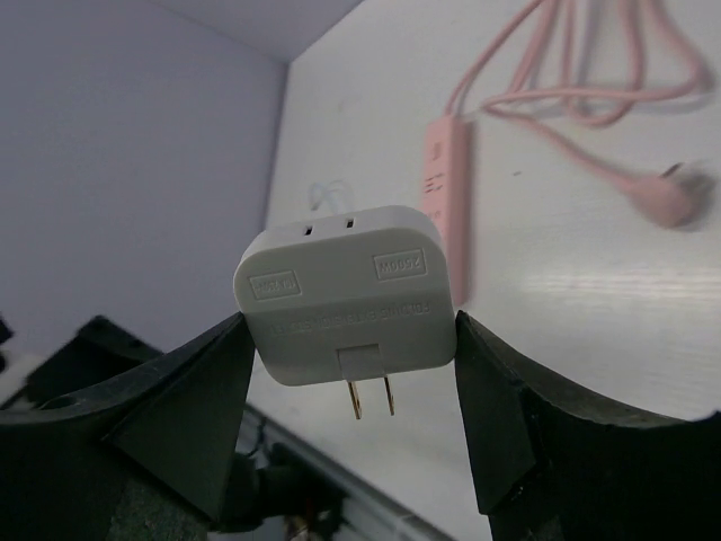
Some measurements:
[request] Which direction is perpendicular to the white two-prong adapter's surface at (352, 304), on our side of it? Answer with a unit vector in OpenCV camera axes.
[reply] [-0.05, 0.50, -0.86]
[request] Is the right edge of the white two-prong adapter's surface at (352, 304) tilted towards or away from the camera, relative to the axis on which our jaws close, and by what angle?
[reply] Towards by 1 degree.
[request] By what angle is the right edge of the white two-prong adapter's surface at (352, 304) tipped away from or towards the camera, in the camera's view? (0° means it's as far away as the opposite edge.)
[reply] Towards by 5 degrees.
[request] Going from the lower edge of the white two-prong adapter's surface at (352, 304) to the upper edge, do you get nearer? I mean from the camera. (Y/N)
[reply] Y
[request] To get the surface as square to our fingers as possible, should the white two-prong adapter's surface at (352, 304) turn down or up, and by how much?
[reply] Turn it down by 20 degrees.
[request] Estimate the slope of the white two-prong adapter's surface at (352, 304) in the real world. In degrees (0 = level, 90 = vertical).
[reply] 63 degrees.
